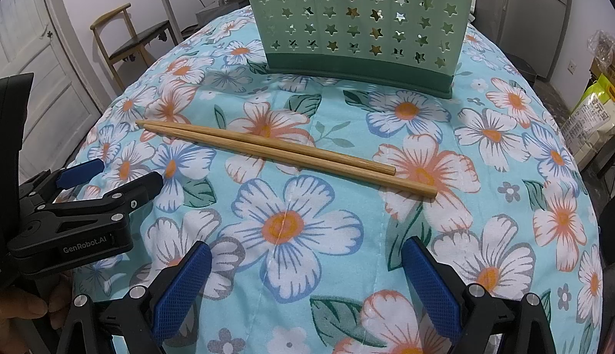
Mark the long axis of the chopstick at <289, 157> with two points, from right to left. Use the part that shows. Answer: <437, 194> and <141, 125>
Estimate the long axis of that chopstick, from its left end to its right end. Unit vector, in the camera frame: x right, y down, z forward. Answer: [0.93, 0.24, -0.27]
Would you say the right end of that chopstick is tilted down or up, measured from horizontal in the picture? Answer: Down.
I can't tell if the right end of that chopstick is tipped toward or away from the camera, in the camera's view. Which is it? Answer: Toward the camera.
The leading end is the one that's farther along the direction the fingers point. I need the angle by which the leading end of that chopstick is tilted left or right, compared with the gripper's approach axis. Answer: 70 deg left.
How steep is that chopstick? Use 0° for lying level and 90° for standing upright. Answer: 0 deg.
